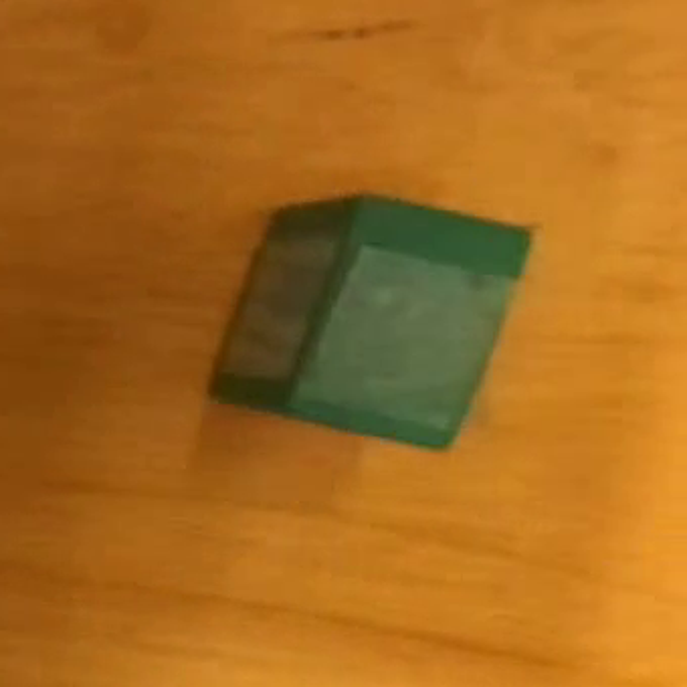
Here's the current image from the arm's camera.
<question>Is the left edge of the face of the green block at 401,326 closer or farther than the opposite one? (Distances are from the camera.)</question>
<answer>closer</answer>
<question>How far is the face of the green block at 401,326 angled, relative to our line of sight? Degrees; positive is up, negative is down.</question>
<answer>-3</answer>
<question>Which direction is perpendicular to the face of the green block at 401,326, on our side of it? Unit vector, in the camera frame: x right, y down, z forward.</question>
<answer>(0.33, 0.05, -0.94)</answer>
